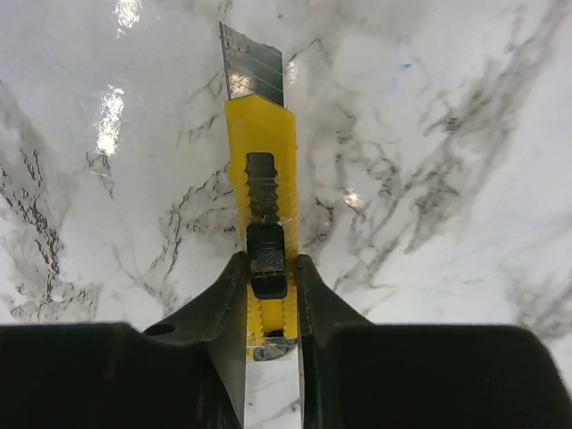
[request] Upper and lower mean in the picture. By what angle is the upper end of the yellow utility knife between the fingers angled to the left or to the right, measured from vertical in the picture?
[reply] 4° left
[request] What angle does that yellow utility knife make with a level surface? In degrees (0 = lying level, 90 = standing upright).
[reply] 1°
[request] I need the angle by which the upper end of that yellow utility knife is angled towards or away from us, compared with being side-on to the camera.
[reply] 32° towards
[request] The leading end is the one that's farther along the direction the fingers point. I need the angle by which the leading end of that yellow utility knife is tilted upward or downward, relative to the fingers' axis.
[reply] 69° up
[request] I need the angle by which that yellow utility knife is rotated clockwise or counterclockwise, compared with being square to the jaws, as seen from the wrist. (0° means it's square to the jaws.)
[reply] 1° CCW
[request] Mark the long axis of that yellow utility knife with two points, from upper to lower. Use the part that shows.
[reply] [252, 22] and [277, 359]
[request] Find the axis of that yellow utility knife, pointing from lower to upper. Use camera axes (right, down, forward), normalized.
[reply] x=-0.04, y=-0.88, z=-0.48
